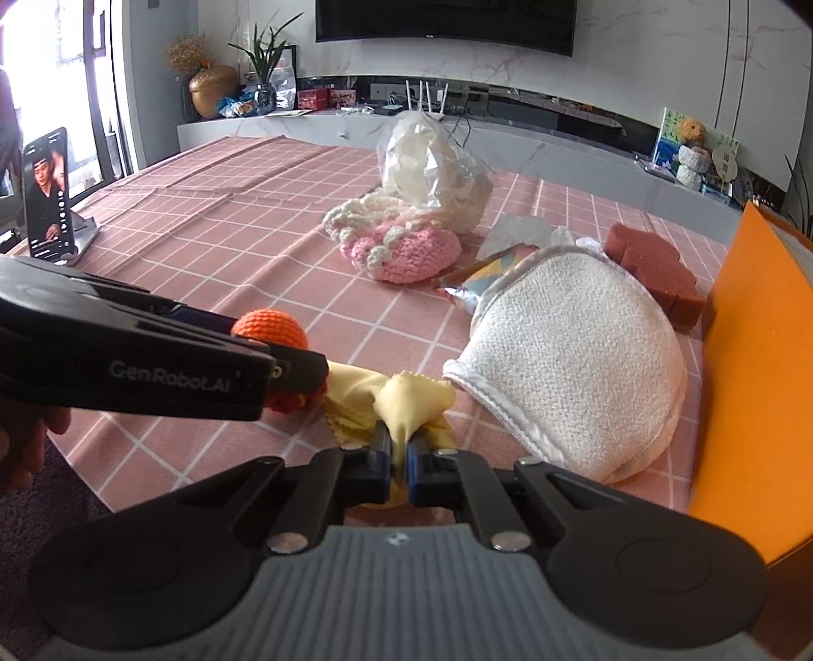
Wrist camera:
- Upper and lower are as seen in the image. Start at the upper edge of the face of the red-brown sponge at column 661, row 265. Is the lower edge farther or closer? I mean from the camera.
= Closer
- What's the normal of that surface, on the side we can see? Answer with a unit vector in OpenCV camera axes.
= x=0.01, y=-0.74, z=-0.67
